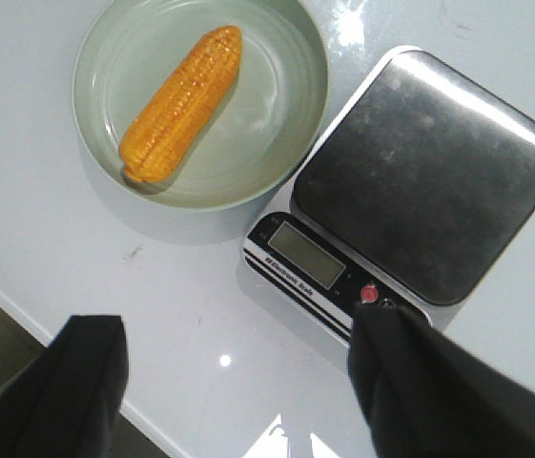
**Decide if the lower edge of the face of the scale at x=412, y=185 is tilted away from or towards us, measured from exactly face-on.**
towards

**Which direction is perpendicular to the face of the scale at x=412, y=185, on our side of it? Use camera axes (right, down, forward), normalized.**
[-0.02, -0.09, -1.00]

